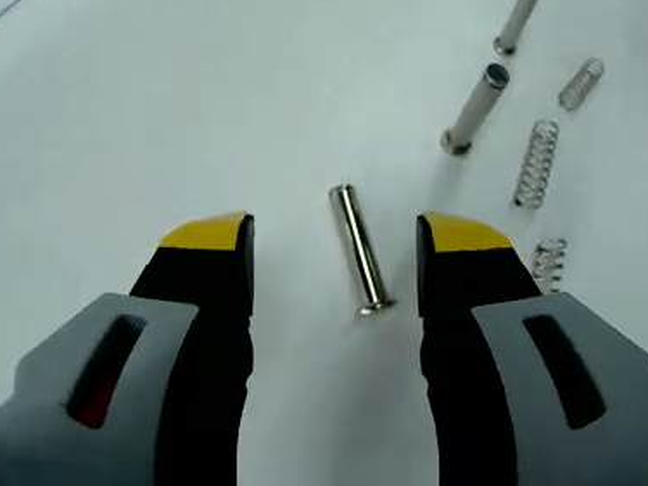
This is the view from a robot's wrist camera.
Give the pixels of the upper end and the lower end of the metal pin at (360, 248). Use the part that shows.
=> (341, 185) and (380, 310)
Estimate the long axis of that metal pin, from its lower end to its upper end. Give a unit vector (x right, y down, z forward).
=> x=-0.24, y=-0.95, z=0.22
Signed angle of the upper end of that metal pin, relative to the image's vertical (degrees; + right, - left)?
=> -17
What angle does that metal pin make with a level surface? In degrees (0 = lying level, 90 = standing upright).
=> 1 deg
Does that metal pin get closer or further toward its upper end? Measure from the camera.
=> further
